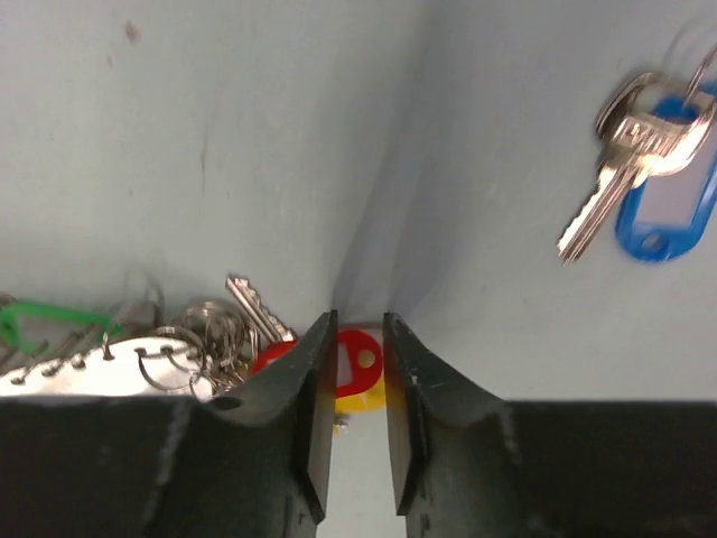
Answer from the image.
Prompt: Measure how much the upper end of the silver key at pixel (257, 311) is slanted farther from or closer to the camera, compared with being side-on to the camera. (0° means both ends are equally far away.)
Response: 15 degrees closer

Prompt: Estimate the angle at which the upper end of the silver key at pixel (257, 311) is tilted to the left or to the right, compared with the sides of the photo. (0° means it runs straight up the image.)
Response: 39 degrees left

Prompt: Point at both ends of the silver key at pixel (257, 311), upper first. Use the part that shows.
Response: (229, 275) and (286, 346)

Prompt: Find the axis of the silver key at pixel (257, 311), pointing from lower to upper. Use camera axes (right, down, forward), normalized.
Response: (-0.53, -0.79, -0.31)

